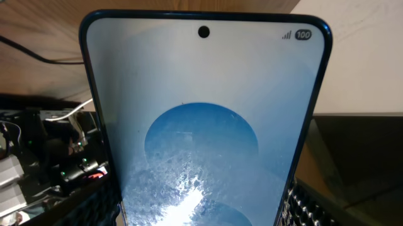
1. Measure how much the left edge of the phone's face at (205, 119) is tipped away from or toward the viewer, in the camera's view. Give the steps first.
Normal (right, down, forward): [-0.05, 0.39, -0.92]
Result: 2 deg away
